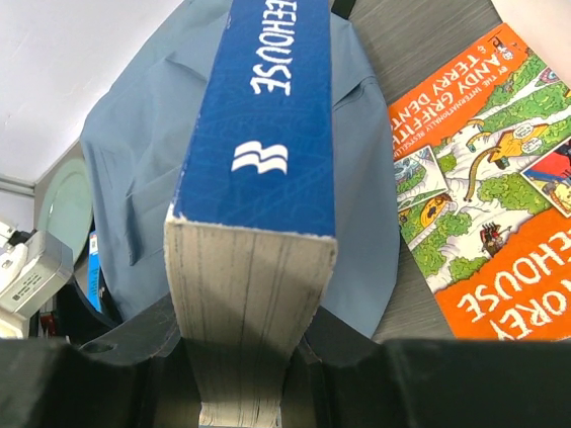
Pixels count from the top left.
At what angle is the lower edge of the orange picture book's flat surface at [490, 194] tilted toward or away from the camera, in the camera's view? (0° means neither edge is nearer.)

15 degrees toward the camera

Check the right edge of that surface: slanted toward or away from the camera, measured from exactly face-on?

toward the camera

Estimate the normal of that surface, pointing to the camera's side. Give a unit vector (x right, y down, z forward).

[-0.58, -0.22, -0.78]

